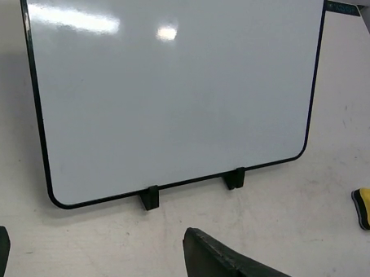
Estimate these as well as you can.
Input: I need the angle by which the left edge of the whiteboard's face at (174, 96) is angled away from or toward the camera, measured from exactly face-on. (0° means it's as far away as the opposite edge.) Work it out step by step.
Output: Normal (right, down, forward): x=0.58, y=0.14, z=-0.80
Result: 34 deg toward
